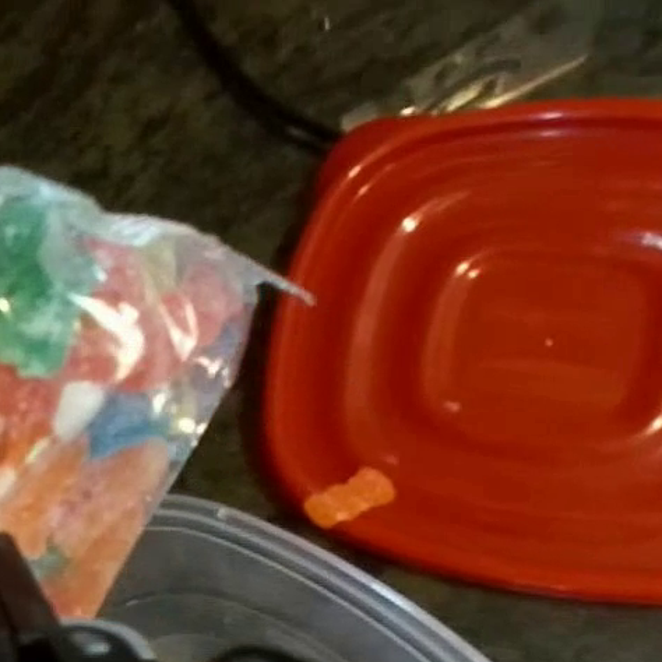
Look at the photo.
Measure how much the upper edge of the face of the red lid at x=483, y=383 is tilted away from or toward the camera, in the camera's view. away by 21°
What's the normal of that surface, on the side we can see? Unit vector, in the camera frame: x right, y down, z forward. [0.00, -0.39, -0.92]
